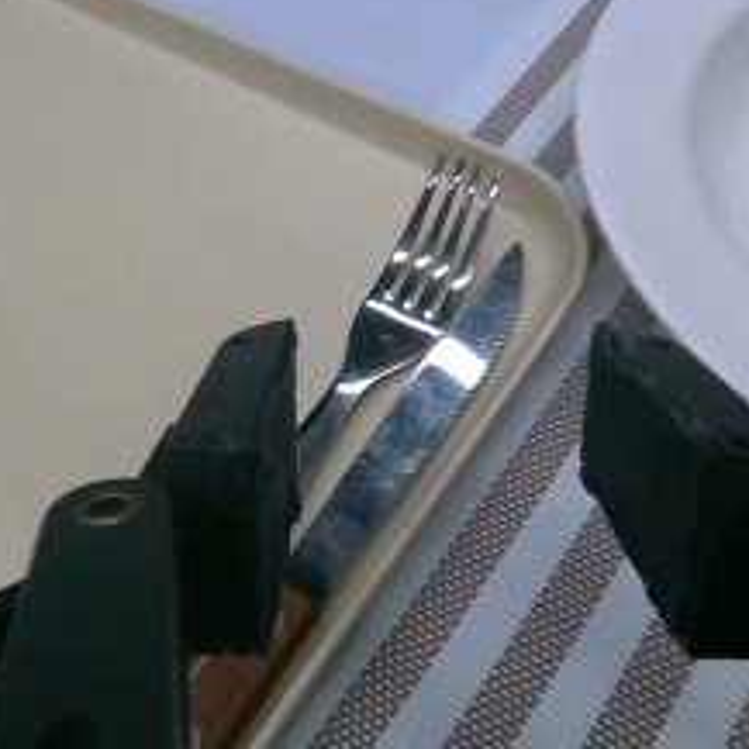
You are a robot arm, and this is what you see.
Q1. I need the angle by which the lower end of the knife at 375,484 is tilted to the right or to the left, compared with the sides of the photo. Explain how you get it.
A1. Ends: lower 206,747; upper 525,250
Result: 33° to the left.

